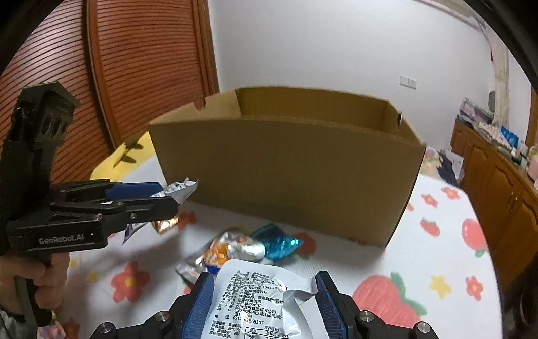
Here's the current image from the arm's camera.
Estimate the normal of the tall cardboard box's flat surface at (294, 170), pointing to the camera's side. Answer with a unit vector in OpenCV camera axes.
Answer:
x=-0.37, y=0.51, z=-0.78
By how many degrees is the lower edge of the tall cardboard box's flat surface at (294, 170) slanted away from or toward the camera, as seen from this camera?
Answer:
32 degrees away
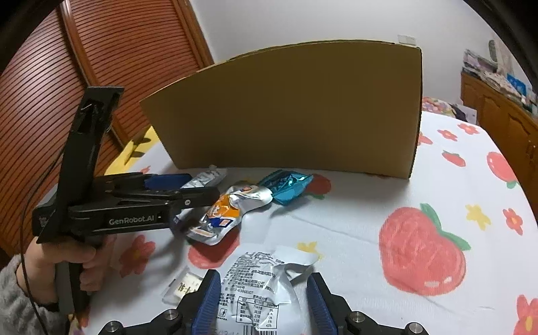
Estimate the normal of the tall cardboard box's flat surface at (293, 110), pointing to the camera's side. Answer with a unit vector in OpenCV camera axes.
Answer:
x=-0.34, y=0.63, z=-0.70
